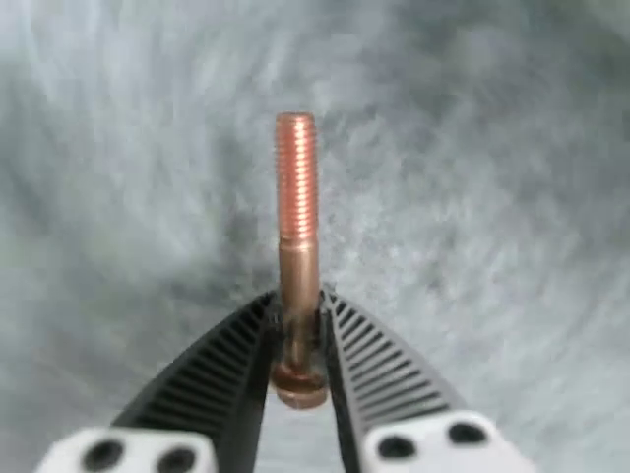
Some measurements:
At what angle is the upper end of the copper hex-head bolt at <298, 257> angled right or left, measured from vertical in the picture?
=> 1° left
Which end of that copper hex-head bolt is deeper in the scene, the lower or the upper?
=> lower
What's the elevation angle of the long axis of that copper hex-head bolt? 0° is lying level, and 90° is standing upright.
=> 2°
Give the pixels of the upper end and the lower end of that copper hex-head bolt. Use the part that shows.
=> <296, 112> and <300, 407>
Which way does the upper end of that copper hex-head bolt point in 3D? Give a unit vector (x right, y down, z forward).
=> [0.00, -0.95, -0.32]
